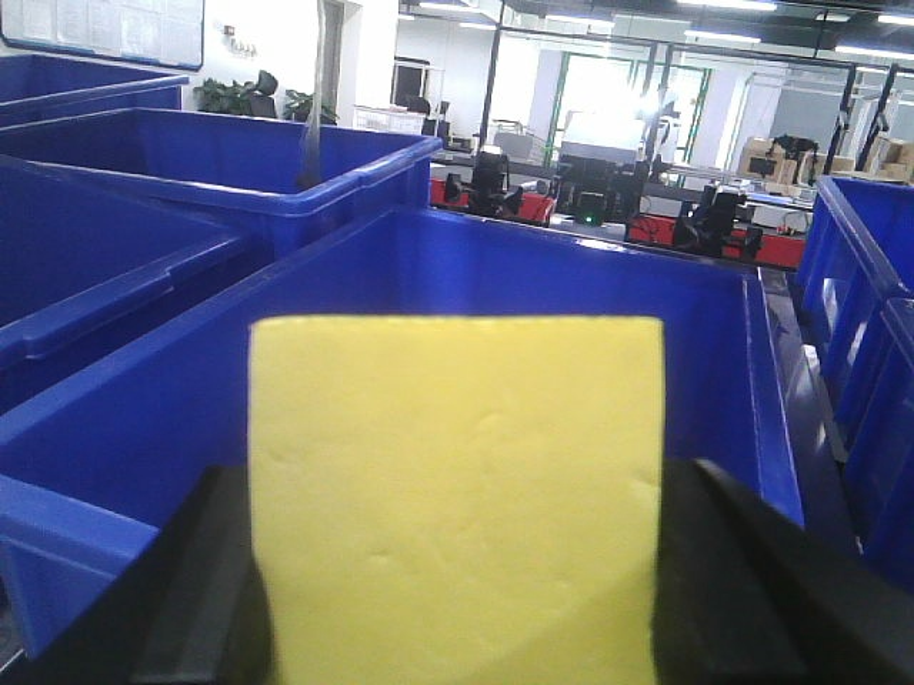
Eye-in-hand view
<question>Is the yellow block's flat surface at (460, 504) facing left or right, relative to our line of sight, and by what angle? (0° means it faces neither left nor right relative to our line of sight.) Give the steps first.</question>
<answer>Normal (right, down, forward): (0.03, 0.04, -1.00)
Result: 2 degrees right</answer>
